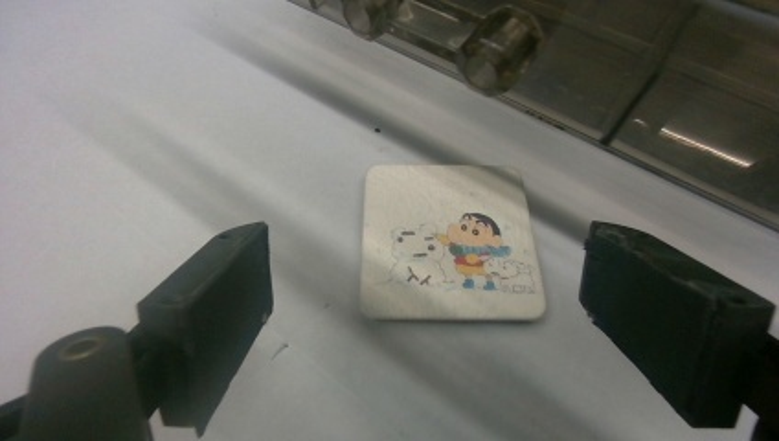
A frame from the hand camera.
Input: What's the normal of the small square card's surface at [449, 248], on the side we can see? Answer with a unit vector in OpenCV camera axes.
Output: x=0.01, y=-0.50, z=-0.87
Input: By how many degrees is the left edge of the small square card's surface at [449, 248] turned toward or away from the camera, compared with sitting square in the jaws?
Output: 0 deg.
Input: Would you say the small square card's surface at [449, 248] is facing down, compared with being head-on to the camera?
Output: No.
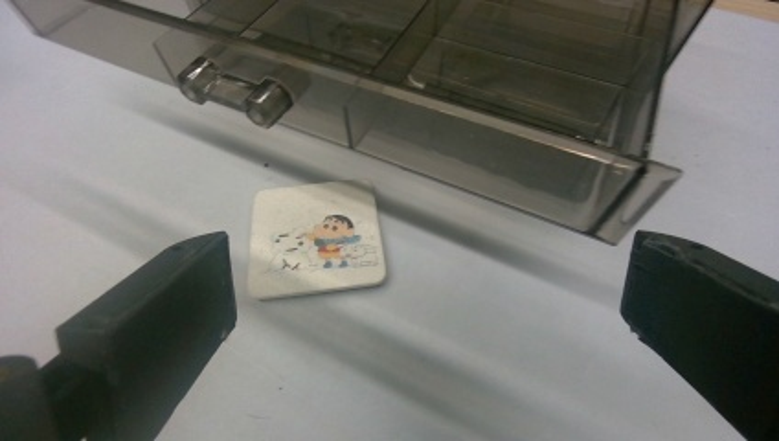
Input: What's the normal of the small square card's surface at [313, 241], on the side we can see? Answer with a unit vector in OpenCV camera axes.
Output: x=-0.01, y=-0.59, z=-0.81
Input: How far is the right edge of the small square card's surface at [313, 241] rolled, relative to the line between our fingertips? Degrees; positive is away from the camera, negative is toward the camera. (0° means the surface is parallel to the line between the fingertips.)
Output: -1
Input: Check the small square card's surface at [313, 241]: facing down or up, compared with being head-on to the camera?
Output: Up.
